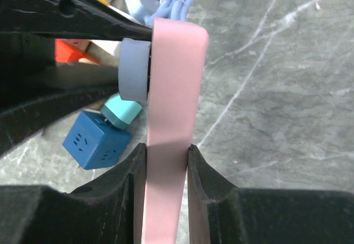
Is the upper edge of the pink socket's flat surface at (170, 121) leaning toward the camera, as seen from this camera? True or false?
true
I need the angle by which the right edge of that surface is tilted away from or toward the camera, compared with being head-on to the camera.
away by 4 degrees
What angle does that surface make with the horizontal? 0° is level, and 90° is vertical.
43 degrees
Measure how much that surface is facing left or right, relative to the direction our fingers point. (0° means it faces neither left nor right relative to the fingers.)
right by 6 degrees
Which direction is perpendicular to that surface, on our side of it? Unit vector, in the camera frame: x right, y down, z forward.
(0.10, 0.44, -0.89)
